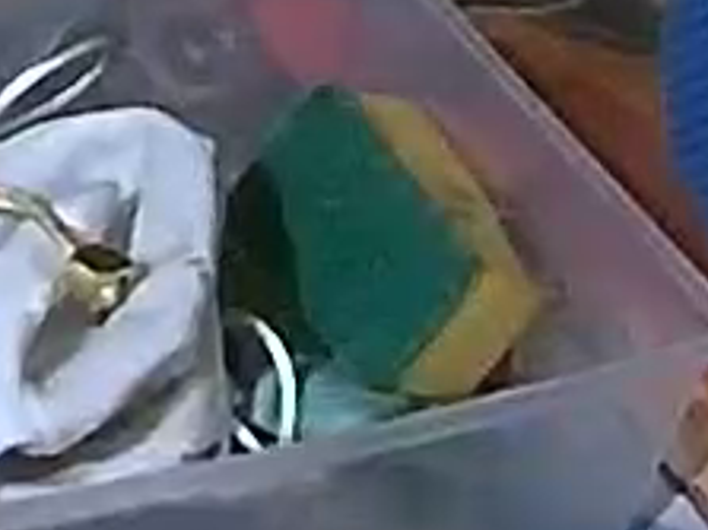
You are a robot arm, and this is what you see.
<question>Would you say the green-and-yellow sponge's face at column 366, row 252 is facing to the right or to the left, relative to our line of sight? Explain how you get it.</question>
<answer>Normal (right, down, forward): x=-0.53, y=-0.23, z=-0.82
Result: Left</answer>
